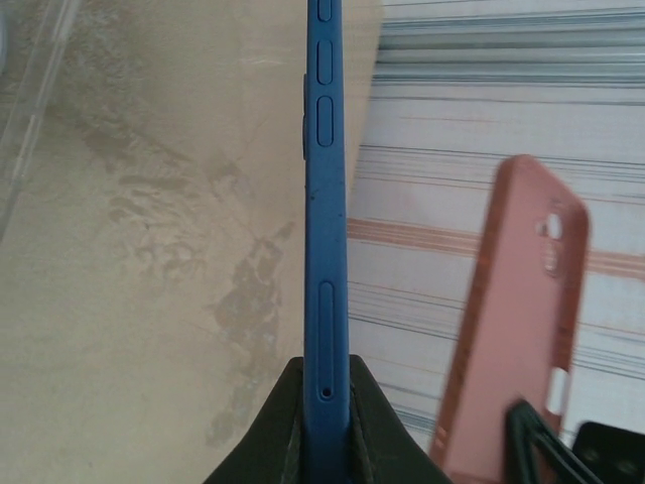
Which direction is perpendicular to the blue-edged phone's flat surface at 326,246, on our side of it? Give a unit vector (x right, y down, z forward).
[0.04, -0.23, -0.97]
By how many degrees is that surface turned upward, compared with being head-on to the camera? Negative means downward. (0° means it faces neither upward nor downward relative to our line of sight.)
13
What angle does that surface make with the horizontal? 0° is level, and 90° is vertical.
71°.
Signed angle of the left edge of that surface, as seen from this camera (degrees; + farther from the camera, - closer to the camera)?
-3
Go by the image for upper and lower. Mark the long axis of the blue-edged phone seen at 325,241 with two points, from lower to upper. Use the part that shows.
328,483 and 323,0
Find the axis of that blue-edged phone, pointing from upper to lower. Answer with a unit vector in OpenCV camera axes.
[0.01, 0.97, -0.22]
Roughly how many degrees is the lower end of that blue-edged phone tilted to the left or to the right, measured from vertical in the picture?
1° right.
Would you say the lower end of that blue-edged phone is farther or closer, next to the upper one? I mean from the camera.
Closer.
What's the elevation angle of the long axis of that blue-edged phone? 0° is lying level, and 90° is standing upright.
13°.
